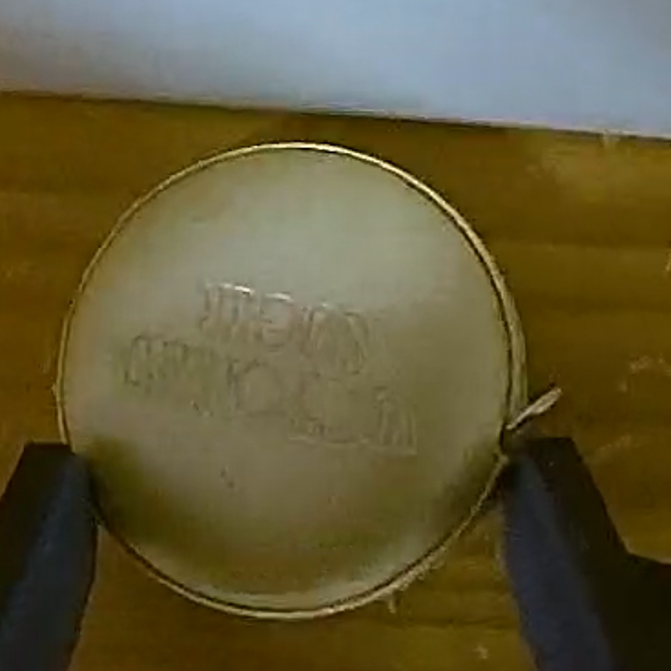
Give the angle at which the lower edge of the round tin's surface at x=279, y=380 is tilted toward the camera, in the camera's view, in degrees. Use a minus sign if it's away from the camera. 4
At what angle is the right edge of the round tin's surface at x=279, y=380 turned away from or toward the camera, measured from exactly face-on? Toward the camera by 12 deg.
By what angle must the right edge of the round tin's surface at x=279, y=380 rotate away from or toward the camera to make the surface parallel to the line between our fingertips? Turn it away from the camera by 11 deg.
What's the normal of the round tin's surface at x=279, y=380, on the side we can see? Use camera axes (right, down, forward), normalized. [-0.17, -0.10, -0.98]
